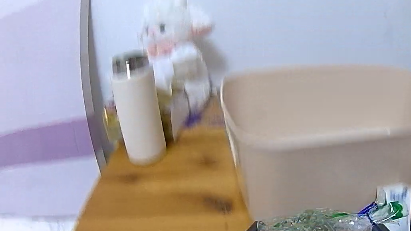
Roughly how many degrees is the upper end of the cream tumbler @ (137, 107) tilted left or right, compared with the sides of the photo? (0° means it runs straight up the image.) Left by 10°.
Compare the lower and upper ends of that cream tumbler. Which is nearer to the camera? The upper end.
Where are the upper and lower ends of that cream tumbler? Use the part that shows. (129, 52) and (149, 163)
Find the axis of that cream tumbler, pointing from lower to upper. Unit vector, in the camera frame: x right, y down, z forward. [-0.11, -0.92, -0.38]
